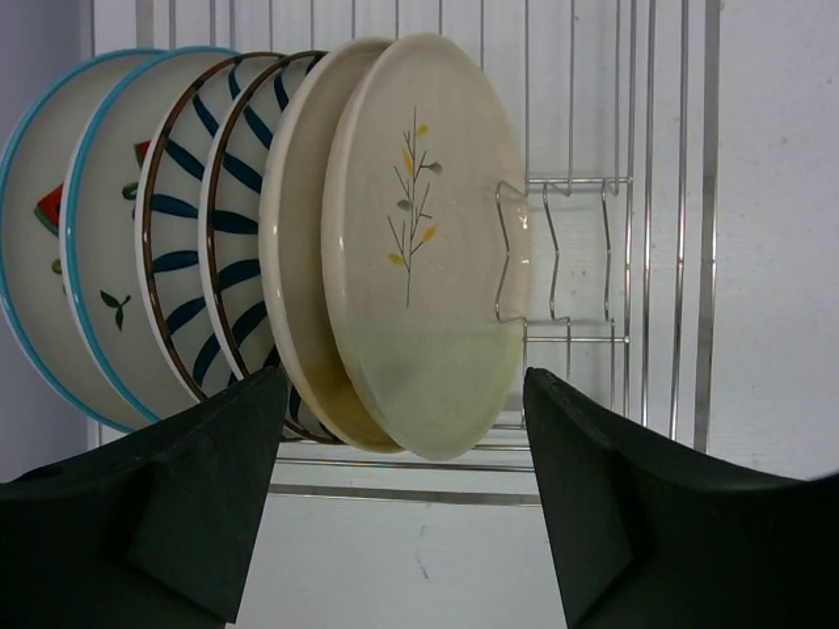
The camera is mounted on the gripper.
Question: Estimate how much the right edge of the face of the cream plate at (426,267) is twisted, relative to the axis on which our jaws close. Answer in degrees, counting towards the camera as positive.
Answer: -53

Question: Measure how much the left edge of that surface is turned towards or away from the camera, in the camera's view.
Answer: Towards by 53 degrees

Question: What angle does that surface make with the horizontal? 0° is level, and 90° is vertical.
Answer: 58 degrees

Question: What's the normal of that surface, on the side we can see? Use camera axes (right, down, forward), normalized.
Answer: [0.79, -0.01, -0.61]

